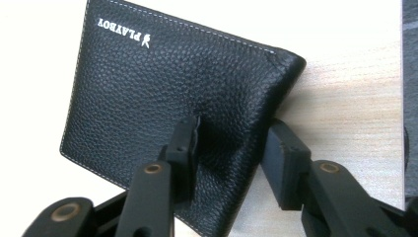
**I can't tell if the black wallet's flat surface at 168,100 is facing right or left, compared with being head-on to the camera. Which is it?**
Left

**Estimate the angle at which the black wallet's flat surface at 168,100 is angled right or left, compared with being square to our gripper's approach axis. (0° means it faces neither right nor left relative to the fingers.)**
Left by 17°

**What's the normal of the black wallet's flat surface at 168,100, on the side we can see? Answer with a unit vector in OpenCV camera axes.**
x=-0.28, y=0.13, z=-0.95

